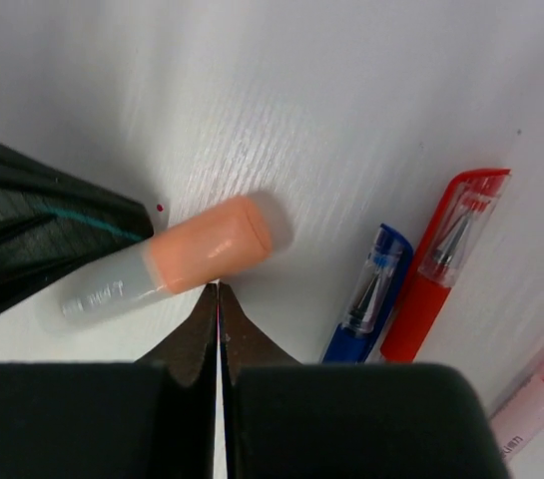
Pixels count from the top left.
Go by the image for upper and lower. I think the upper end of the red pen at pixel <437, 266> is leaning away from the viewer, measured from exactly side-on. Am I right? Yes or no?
No.
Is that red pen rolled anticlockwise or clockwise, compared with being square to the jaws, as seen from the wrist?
Clockwise.
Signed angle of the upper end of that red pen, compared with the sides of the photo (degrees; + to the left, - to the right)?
-24
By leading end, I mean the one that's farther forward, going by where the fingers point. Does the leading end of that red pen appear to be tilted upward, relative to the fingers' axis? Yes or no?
Yes.
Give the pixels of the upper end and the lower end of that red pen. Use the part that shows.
<484, 162> and <393, 363>
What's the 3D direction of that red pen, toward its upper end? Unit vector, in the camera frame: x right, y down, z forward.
[0.30, -0.93, -0.23]
